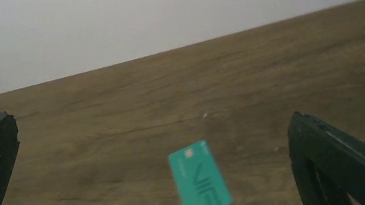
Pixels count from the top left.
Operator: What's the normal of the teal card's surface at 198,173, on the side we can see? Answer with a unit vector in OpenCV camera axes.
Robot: x=-0.29, y=-0.61, z=-0.74
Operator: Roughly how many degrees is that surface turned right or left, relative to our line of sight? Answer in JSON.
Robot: {"direction": "left", "degrees": 16}
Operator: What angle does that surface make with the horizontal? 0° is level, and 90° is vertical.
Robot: 0 degrees
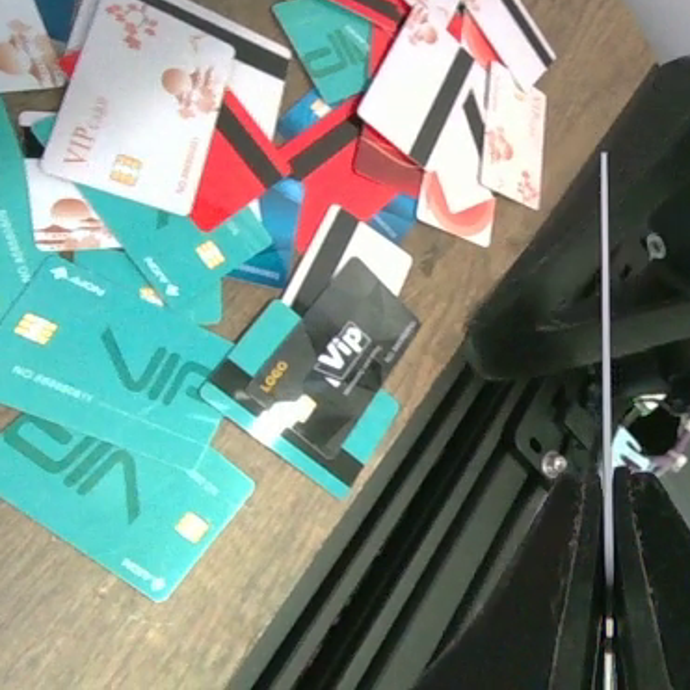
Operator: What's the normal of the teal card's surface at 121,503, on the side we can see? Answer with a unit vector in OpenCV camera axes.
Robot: x=0.50, y=-0.08, z=-0.86
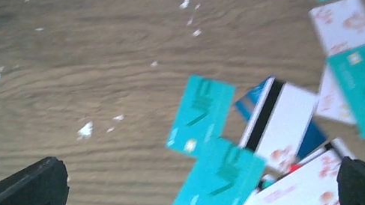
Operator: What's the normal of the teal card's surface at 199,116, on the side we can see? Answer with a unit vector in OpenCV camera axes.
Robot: x=-0.25, y=-0.22, z=-0.94
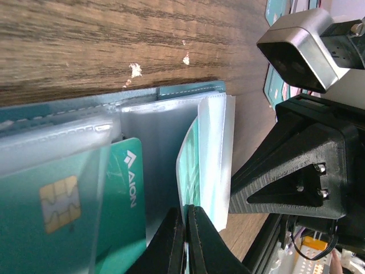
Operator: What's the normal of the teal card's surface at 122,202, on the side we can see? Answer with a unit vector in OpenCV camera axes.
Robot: x=0.78, y=0.19, z=-0.60
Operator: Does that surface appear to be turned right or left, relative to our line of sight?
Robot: right
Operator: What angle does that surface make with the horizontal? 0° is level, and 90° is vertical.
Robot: 4 degrees
